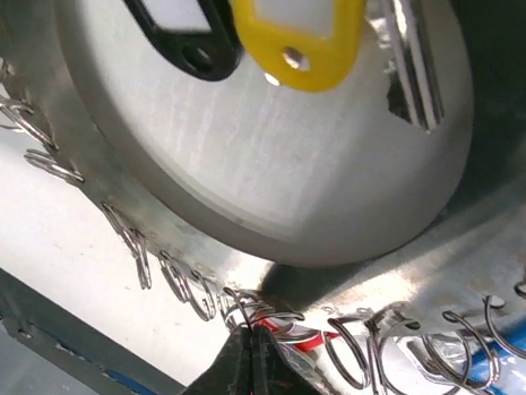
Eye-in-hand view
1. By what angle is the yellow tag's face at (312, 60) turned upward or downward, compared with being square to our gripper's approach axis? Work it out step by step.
Normal (right, down, forward): (-0.40, 0.71, -0.57)
Fingers: (-0.01, -0.66, 0.75)
Result: downward by 10 degrees
